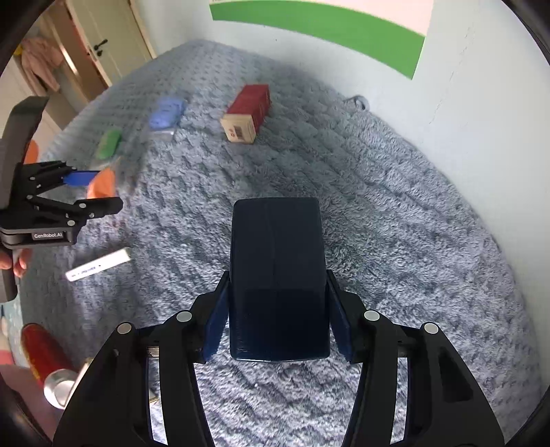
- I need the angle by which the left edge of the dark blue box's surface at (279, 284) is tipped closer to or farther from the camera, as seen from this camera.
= farther by 5°
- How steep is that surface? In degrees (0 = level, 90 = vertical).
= 0°
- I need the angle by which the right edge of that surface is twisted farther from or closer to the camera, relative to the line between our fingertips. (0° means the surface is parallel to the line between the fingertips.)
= closer by 5°
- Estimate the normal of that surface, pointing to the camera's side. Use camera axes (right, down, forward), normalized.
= [-0.10, -0.39, -0.91]
